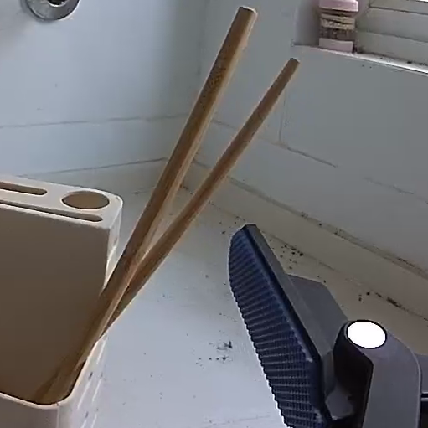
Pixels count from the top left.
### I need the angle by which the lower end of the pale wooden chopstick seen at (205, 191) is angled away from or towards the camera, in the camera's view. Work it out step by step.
Ends: lower (106, 317); upper (296, 60)
Axis, upper to lower (right, down, forward): x=-0.60, y=0.80, z=0.07
Result: 3 degrees away.

